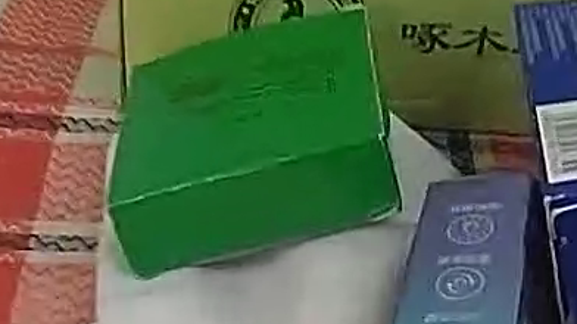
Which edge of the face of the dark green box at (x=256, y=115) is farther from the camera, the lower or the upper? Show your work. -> Normal (right, down, forward): (-0.24, -0.79, -0.56)
Result: upper
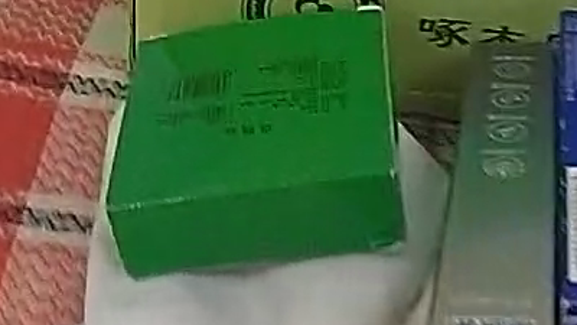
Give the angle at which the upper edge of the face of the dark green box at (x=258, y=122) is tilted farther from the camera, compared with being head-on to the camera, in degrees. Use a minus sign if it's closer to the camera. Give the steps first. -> Normal (right, down, forward): (-0.18, -0.75, -0.64)
Result: 52
